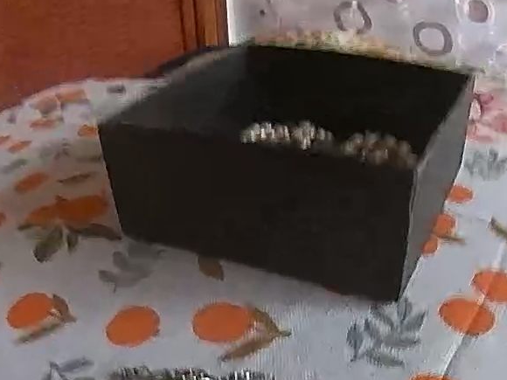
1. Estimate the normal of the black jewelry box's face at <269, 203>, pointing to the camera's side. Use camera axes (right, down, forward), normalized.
(-0.47, 0.47, -0.74)
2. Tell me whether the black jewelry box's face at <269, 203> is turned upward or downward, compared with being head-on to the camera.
down
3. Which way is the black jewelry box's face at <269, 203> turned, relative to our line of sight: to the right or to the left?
left
